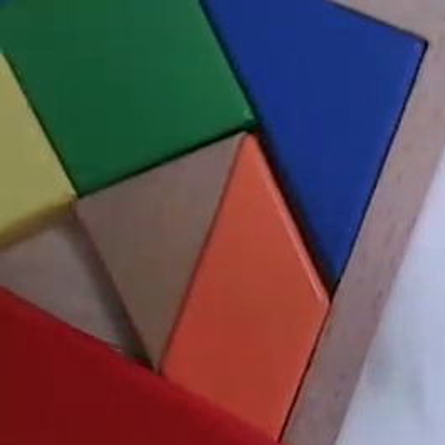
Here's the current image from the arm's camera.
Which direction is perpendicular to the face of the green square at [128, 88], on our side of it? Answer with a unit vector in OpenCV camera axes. (-0.30, -0.15, -0.94)
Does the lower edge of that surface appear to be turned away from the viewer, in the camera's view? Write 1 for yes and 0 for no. 0
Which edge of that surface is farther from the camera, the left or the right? The left edge.
